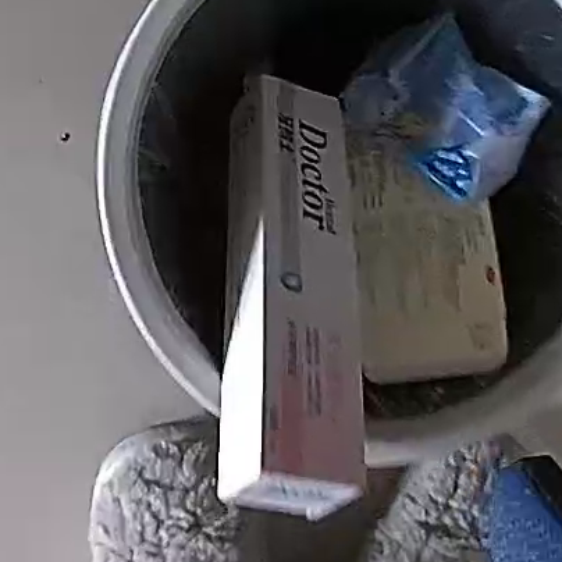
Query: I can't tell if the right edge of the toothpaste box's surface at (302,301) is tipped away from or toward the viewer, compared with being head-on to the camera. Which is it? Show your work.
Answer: Normal (right, down, forward): [0.43, -0.50, -0.75]
Result: away
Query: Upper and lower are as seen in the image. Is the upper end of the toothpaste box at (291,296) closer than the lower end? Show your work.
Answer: Ends: upper (287,74); lower (288,518)
Axis, lower to upper (right, down, forward): [0.00, -0.84, 0.55]
Result: no
